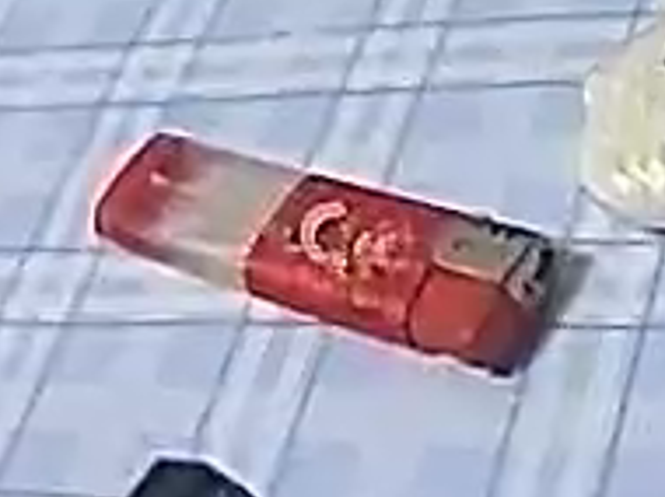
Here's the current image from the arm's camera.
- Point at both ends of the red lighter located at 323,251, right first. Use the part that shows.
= 551,319 and 97,179
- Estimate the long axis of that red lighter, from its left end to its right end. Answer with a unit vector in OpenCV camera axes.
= (0.71, 0.20, -0.67)
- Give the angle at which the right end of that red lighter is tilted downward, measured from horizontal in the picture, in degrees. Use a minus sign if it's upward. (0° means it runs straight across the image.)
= 17
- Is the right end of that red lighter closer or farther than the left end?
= Closer
